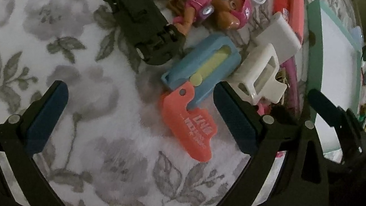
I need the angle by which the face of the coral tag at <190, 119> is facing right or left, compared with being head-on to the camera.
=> right by 22°
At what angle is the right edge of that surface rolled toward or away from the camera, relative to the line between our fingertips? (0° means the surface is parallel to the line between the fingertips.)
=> away from the camera by 4°
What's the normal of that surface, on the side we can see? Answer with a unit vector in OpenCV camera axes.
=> [0.33, 0.07, -0.94]
